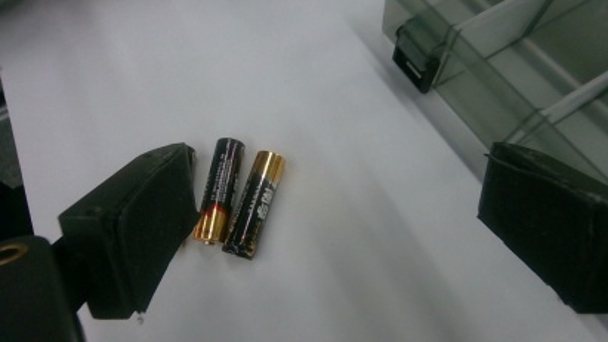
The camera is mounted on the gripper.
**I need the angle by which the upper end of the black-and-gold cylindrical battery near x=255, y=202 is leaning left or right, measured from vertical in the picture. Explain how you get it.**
Ends: upper x=272, y=153; lower x=236, y=254
Result: Right by 20 deg

